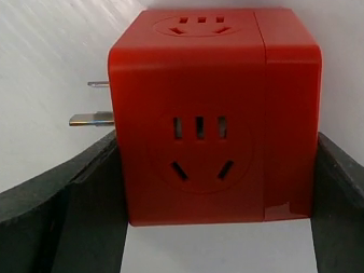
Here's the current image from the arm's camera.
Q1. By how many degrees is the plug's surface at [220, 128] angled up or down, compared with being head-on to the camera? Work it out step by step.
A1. Normal (right, down, forward): x=-0.05, y=0.46, z=-0.88
Result: down by 27 degrees

